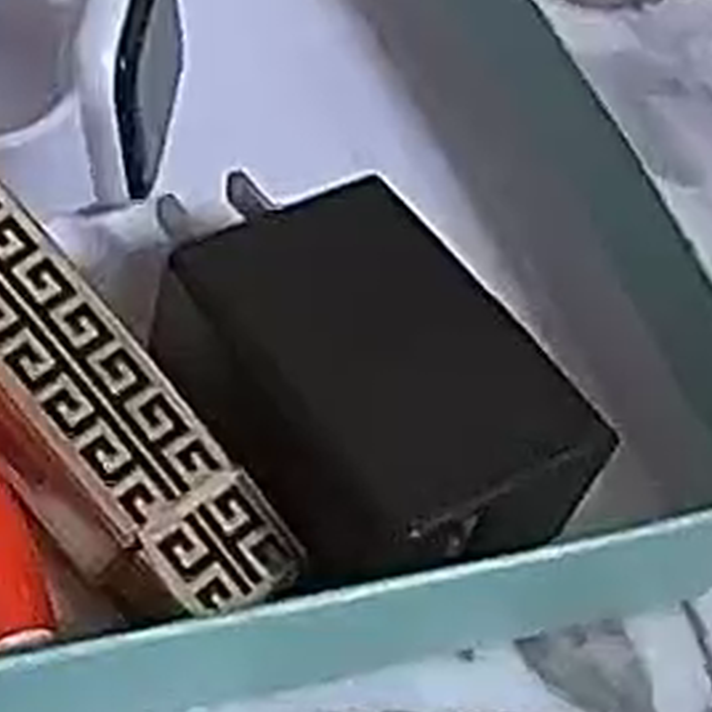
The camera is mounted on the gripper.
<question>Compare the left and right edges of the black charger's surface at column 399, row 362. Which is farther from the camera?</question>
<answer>the right edge</answer>
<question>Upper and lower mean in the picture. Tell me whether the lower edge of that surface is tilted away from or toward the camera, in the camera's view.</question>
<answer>toward the camera</answer>
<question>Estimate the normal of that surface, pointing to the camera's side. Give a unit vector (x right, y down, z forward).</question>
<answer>[0.23, -0.66, -0.71]</answer>
